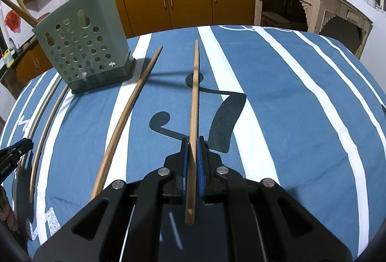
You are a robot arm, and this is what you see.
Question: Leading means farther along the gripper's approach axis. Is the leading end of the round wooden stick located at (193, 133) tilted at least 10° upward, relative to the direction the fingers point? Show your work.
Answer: Ends: upper (197, 40); lower (189, 224)
Axis, lower to upper (right, down, forward): [0.04, -0.86, 0.51]
Fingers: [0.00, -0.42, 0.91]
Result: Yes.

